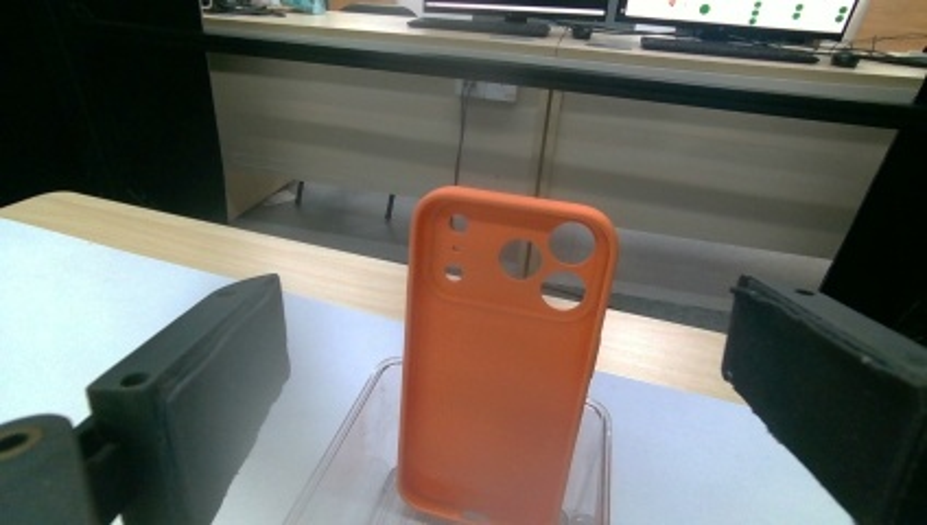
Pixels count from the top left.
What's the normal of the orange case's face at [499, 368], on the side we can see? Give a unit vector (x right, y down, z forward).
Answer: [-0.22, 0.28, -0.93]
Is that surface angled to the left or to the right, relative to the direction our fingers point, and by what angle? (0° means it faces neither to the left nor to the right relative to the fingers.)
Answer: left by 13 degrees
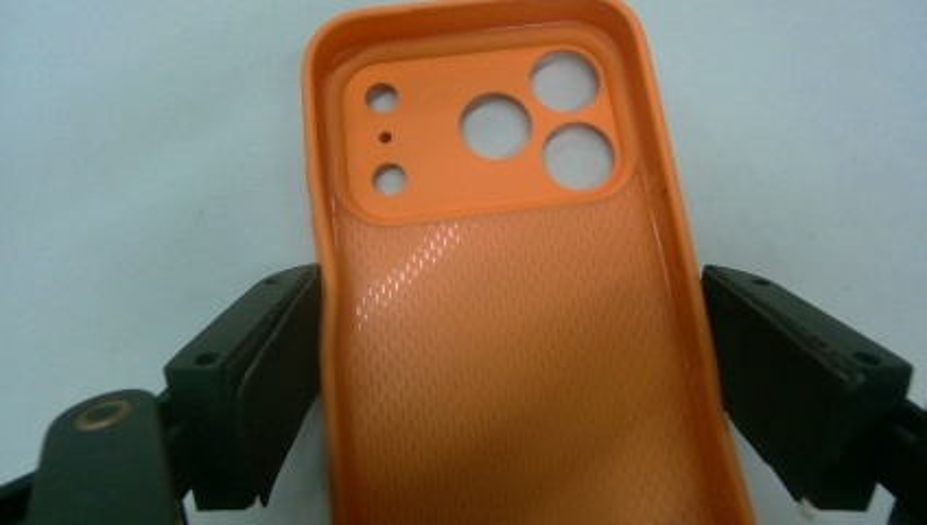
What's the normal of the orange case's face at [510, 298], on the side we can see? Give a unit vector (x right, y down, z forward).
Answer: [-0.03, -0.21, -0.98]
